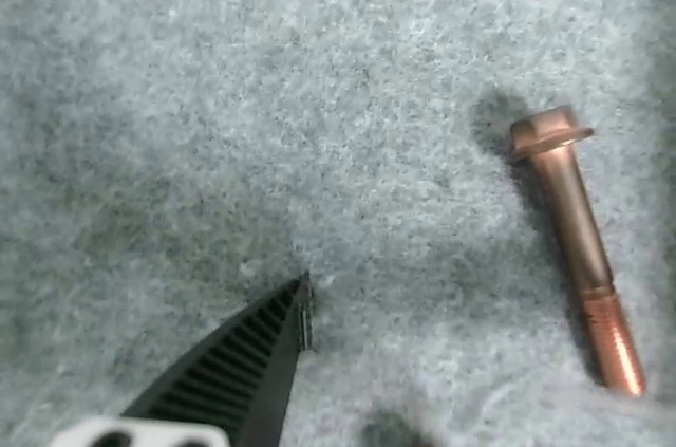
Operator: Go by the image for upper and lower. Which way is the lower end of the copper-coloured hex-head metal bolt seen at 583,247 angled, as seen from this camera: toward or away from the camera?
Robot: Away.
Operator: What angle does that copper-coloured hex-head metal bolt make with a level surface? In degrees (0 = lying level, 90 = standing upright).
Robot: 4°.
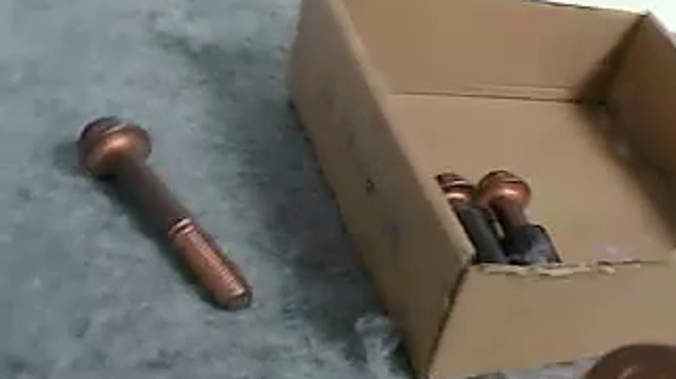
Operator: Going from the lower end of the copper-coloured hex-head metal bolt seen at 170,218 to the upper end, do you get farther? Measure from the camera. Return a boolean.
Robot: True
